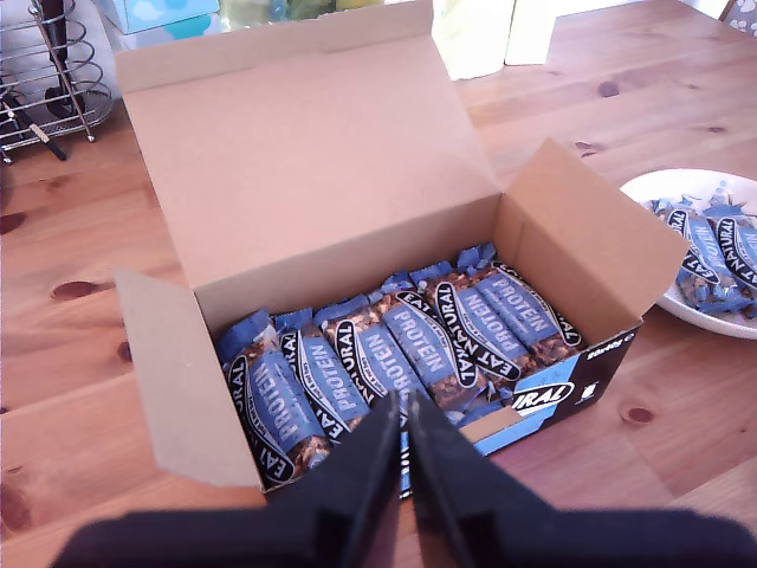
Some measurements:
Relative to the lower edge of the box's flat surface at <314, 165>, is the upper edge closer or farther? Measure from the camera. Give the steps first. Normal (right, down, forward): x=0.21, y=-0.25, z=-0.94
Result: farther
